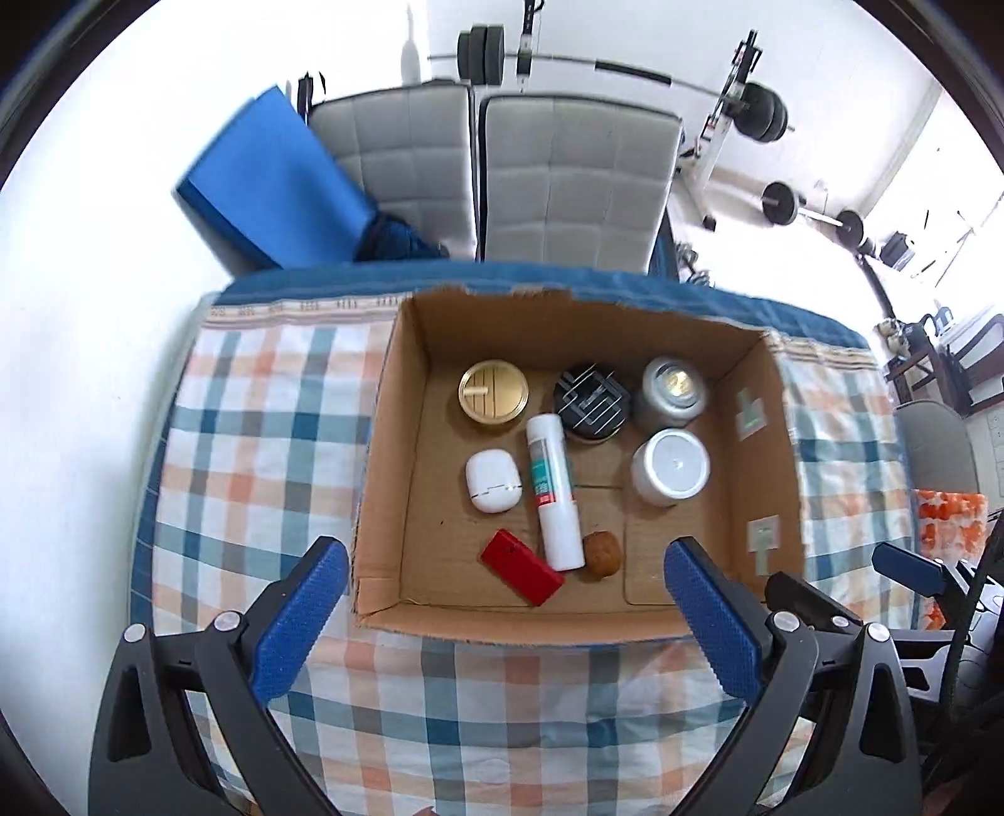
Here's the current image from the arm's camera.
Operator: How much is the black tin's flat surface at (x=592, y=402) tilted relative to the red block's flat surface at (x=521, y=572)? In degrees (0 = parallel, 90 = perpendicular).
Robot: 27°
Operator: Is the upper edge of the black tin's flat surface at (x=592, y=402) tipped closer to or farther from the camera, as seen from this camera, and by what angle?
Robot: 27° farther
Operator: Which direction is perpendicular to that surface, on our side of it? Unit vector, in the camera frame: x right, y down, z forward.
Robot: x=-0.02, y=-0.43, z=-0.90
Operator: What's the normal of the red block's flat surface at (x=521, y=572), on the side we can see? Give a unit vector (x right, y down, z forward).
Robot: x=-0.34, y=-0.08, z=-0.94
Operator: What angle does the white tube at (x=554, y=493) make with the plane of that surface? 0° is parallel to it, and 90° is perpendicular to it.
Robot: 12°
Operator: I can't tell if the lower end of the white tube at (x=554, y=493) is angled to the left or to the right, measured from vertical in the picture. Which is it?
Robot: Right
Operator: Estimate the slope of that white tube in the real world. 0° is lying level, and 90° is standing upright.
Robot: 2°
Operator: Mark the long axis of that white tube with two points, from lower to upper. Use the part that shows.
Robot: (x=567, y=571) and (x=540, y=414)
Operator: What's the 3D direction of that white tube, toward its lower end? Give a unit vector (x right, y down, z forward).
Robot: x=0.14, y=0.92, z=-0.36
